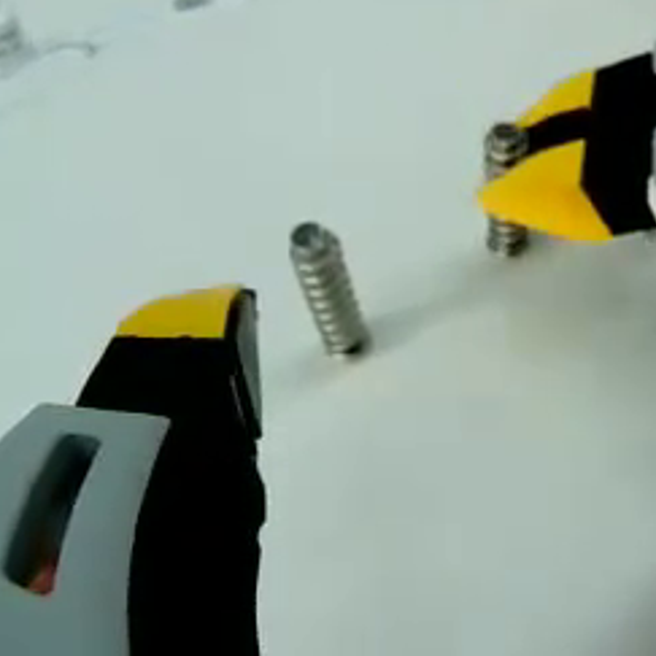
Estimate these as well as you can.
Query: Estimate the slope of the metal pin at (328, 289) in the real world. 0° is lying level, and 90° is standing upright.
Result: 88°
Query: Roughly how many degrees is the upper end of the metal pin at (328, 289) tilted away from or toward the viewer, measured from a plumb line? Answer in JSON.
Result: {"direction": "away", "degrees": 2}
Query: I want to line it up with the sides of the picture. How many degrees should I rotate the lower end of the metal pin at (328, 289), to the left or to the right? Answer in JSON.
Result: {"turn": "left", "degrees": 19}
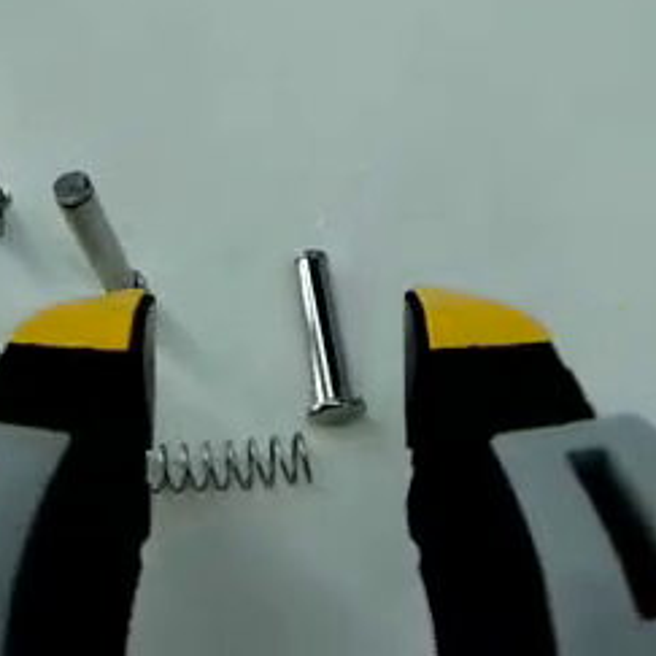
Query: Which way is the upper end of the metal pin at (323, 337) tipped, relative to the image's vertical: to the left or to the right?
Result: left
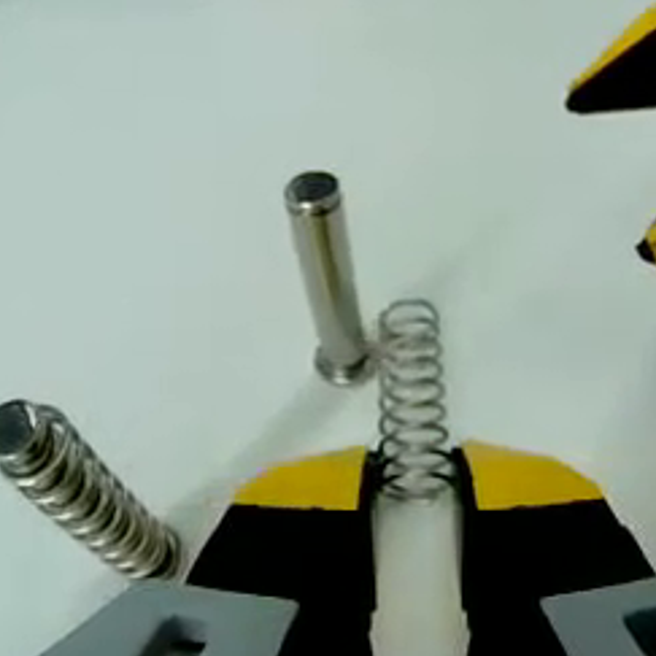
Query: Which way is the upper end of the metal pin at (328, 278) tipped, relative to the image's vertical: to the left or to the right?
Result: left
